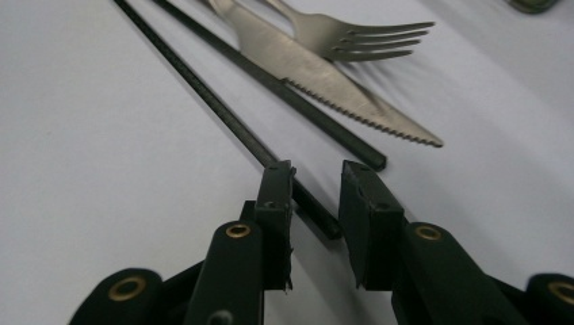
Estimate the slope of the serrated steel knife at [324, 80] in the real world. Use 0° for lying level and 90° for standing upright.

1°

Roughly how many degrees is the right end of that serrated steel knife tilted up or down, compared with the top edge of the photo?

Down by 32°

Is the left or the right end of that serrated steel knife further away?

Left

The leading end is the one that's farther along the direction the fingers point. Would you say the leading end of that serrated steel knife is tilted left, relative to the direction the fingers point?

Yes

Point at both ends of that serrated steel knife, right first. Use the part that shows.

[437, 151] and [207, 7]

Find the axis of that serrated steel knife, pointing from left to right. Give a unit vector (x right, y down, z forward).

[0.76, 0.58, -0.28]

